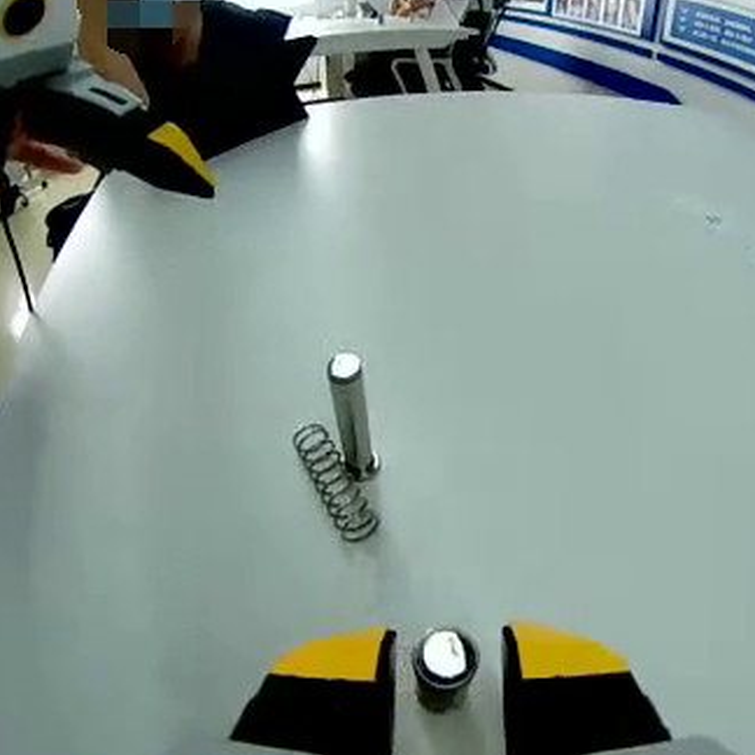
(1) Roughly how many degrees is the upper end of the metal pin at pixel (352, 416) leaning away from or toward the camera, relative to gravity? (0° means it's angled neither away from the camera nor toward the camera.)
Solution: Toward by 1°
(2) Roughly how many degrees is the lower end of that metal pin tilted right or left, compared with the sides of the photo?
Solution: Right by 10°
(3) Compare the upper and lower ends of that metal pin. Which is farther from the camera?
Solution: Lower
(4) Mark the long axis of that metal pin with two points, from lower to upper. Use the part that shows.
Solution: (363, 479) and (341, 352)
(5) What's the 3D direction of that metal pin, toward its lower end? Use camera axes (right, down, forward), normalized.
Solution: x=0.07, y=0.70, z=0.71
